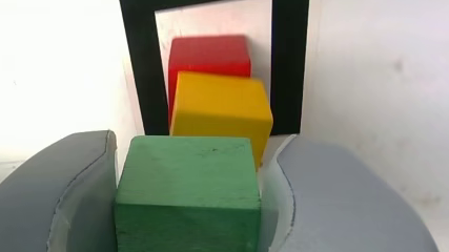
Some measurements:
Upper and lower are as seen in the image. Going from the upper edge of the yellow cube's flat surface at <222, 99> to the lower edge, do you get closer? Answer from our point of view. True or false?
True
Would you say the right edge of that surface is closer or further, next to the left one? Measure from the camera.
Further
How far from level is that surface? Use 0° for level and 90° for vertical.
89°
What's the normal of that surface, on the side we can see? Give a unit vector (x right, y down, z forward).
[0.18, -0.83, -0.52]
